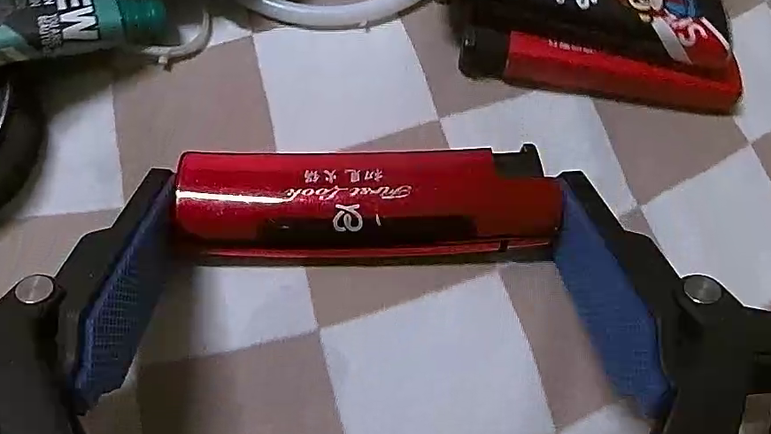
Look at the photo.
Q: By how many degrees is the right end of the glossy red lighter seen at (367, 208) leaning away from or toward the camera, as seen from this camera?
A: Away by 1°.
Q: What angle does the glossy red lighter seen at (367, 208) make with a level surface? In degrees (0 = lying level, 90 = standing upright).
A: 1°.
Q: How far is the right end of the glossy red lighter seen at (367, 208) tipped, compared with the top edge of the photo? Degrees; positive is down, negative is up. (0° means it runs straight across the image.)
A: -2
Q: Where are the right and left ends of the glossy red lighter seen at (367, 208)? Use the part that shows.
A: (561, 195) and (173, 206)
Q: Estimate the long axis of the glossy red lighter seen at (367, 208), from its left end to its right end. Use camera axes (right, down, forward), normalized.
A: [1.00, -0.03, 0.04]
